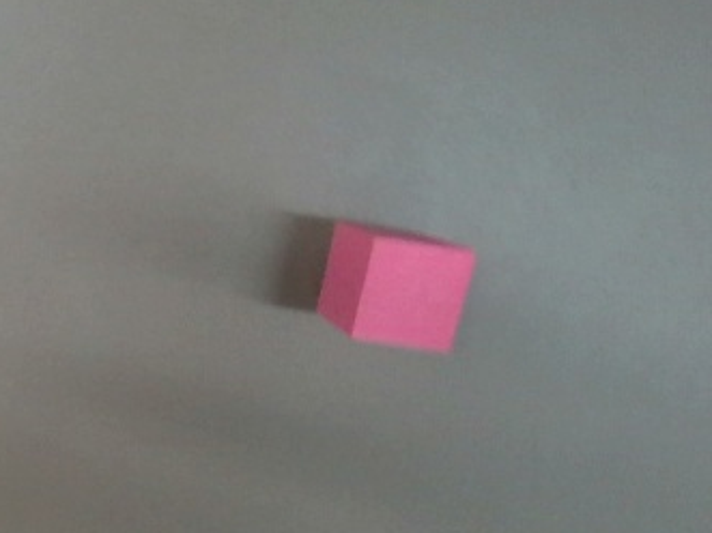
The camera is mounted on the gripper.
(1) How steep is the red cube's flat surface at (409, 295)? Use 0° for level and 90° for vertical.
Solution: 2 degrees
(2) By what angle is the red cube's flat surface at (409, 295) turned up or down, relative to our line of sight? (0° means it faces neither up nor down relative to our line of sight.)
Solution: down by 13 degrees
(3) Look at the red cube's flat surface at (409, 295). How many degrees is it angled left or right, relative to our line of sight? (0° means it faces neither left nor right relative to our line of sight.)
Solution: right by 24 degrees
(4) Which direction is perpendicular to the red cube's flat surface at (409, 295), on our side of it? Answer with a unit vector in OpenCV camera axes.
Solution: x=0.34, y=0.18, z=-0.92
